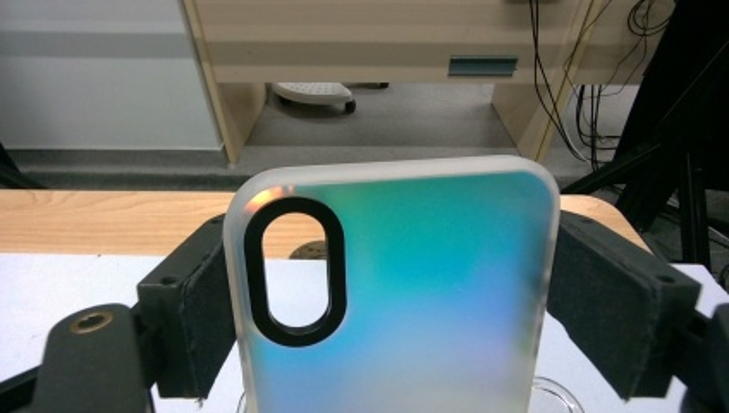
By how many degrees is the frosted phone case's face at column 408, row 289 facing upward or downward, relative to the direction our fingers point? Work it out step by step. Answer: Normal (right, down, forward): [0.10, 0.30, -0.95]
Fingers: [-0.01, -0.31, 0.95]
Result: 1 deg up
